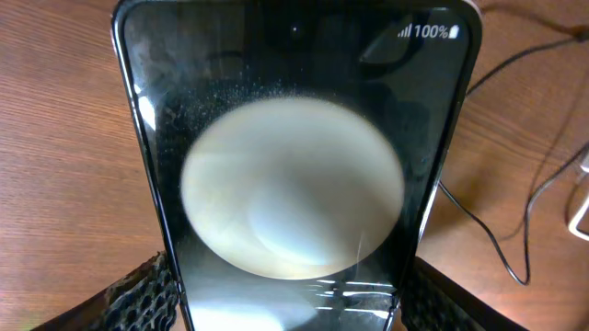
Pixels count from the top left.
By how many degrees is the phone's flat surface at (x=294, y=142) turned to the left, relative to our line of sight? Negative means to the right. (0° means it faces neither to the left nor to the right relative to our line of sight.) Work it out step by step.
Normal (right, down, forward): (0.01, 0.48, -0.88)
Result: 0
